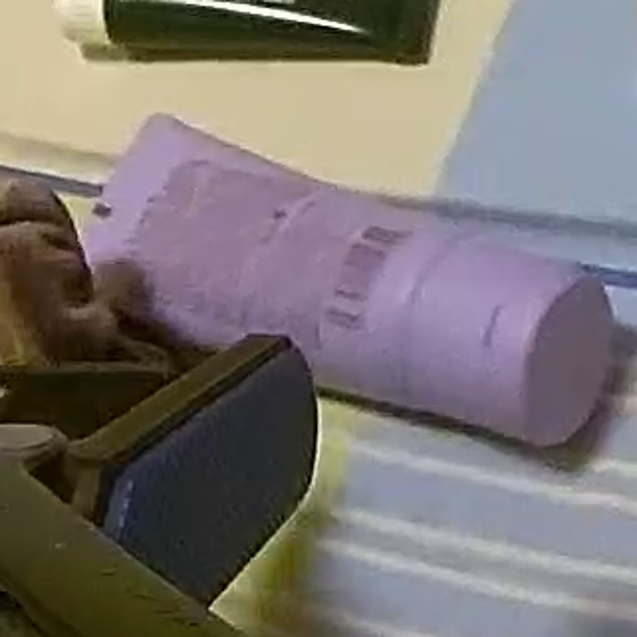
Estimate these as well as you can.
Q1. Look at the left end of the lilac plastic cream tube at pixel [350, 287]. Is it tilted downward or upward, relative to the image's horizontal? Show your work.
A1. Ends: left [97, 183]; right [608, 382]
Result: upward

